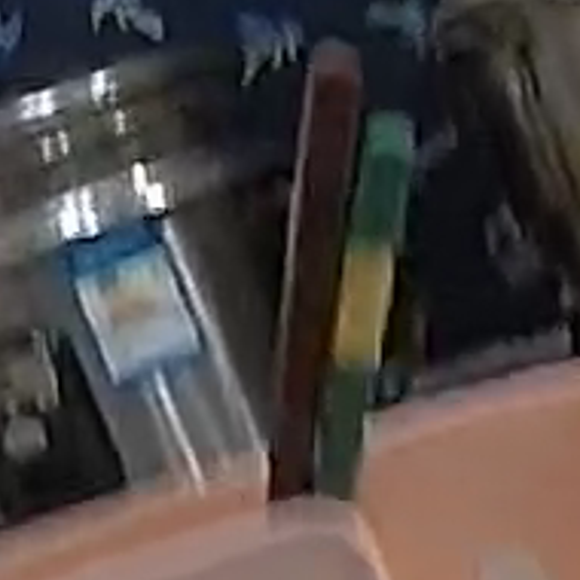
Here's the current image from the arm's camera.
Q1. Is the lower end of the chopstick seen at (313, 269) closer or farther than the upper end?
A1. Farther

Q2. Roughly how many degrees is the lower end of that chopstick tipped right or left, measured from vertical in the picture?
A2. 6° left

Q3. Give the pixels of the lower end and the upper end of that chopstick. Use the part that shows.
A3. (289, 500) and (340, 41)

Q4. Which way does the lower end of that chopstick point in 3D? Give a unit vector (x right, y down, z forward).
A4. [-0.08, 0.95, 0.32]

